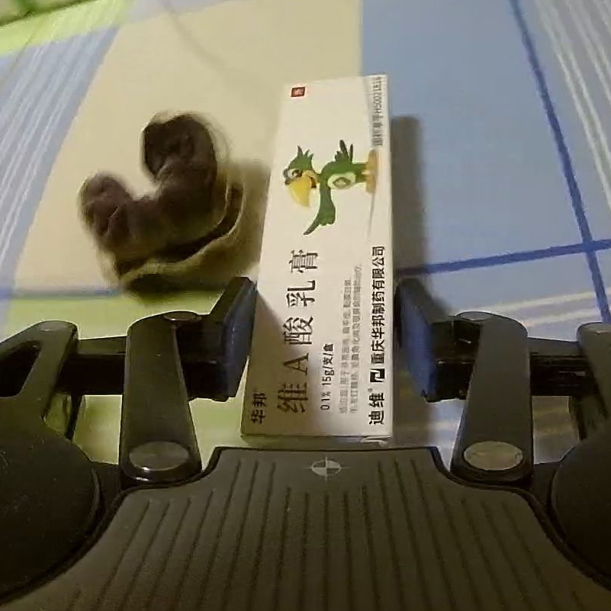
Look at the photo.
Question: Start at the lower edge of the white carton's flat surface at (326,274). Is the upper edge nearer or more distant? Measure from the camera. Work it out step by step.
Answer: Normal (right, down, forward): x=-0.16, y=-0.42, z=-0.90
Result: More distant.

